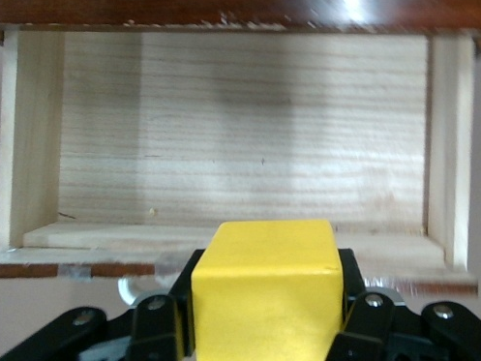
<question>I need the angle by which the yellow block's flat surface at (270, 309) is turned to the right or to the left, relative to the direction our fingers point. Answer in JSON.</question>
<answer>{"direction": "right", "degrees": 1}</answer>
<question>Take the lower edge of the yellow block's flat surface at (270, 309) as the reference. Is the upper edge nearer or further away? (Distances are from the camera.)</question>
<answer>nearer</answer>
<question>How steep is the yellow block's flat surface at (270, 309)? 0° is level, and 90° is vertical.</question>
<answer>5 degrees</answer>
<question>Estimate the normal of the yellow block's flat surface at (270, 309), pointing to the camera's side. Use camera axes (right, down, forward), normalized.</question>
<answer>(-0.13, 0.17, -0.98)</answer>
